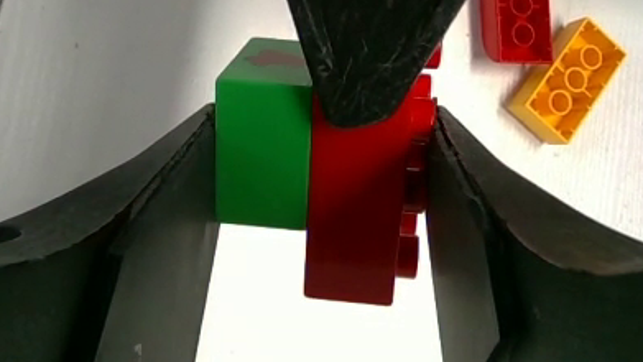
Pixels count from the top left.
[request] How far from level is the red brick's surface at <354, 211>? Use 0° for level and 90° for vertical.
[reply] 31 deg
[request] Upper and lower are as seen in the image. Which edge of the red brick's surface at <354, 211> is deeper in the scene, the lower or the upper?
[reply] lower
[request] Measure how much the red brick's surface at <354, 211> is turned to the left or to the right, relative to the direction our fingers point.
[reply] left by 4 deg
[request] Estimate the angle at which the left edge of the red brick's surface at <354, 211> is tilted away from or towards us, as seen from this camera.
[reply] away by 3 deg
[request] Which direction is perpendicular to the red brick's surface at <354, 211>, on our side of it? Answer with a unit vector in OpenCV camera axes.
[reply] [-0.10, 0.47, -0.88]
